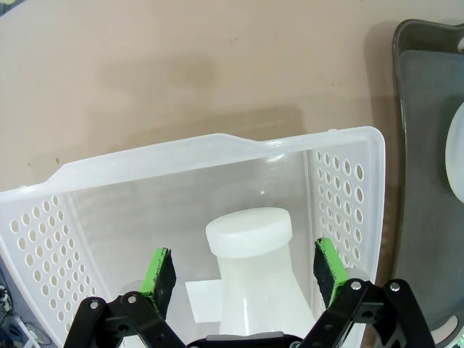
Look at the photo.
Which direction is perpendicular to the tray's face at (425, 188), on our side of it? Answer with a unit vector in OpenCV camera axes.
[0.06, 0.25, -0.97]
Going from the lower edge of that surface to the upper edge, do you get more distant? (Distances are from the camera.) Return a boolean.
False
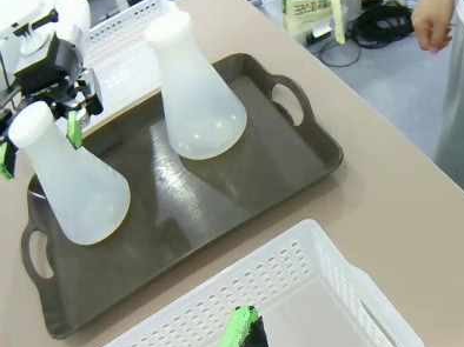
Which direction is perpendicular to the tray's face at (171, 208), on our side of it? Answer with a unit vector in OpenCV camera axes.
[-0.30, -0.62, -0.73]
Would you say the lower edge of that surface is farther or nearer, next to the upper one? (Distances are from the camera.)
Nearer.
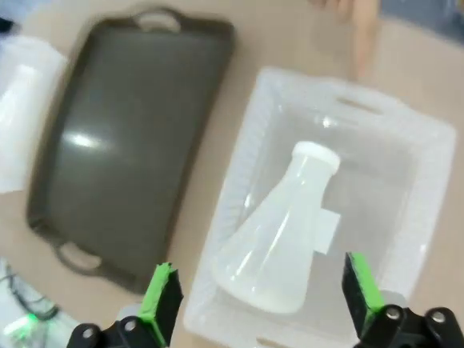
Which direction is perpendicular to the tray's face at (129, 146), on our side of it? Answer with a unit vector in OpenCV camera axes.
[-0.24, -0.10, -0.97]
